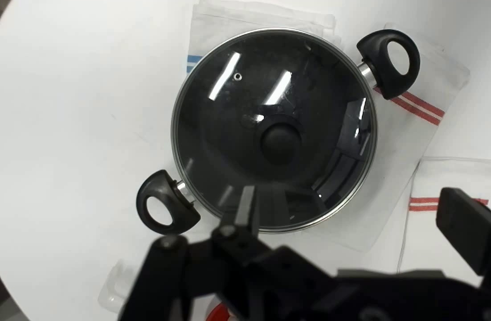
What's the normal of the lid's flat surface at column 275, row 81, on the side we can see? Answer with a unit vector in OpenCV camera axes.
x=-0.09, y=0.17, z=-0.98
